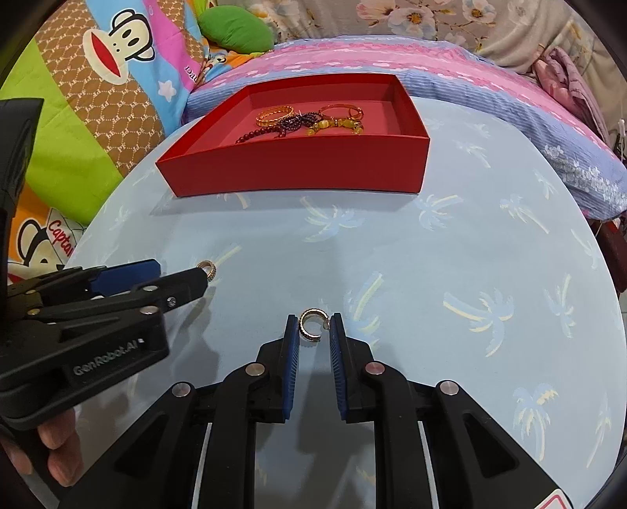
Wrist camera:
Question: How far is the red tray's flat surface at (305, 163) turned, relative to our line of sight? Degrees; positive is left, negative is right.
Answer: 13

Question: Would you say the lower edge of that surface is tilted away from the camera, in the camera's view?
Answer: yes

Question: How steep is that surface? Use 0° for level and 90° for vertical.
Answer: 88°

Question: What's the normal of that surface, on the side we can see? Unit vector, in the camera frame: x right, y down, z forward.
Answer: [-0.16, 0.83, -0.53]

